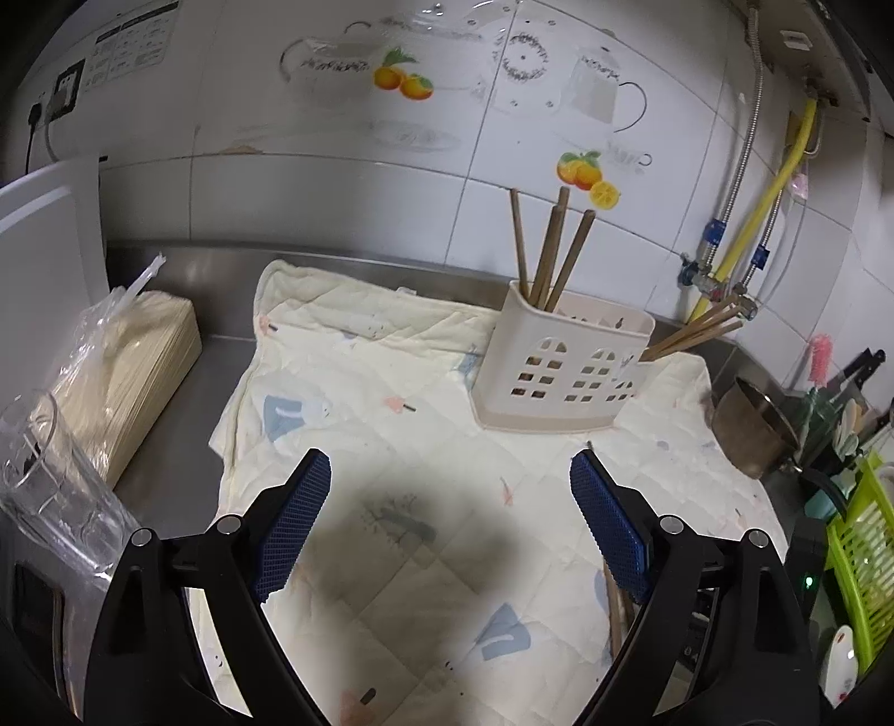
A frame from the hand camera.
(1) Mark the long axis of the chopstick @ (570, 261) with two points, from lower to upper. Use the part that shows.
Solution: (547, 312) and (591, 209)
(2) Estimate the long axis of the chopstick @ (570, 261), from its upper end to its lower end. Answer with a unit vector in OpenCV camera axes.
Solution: x=-0.12, y=0.59, z=0.80
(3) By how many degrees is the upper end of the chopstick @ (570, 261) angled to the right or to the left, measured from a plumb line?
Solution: Right by 2 degrees.
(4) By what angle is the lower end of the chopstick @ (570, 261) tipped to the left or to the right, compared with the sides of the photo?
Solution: Left by 23 degrees.
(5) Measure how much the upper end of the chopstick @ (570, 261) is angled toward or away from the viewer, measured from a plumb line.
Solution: Toward by 19 degrees.
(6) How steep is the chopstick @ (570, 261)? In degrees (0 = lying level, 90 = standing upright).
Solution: 71 degrees.
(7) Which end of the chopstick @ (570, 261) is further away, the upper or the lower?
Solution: Lower.
